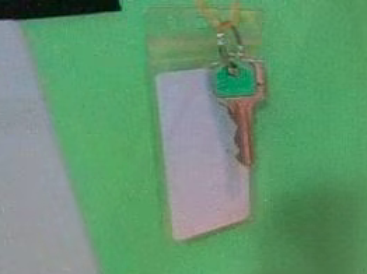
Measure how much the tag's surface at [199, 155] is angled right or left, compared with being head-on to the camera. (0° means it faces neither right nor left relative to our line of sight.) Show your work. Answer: Normal (right, down, forward): (0.42, 0.14, -0.89)
Result: right by 27°
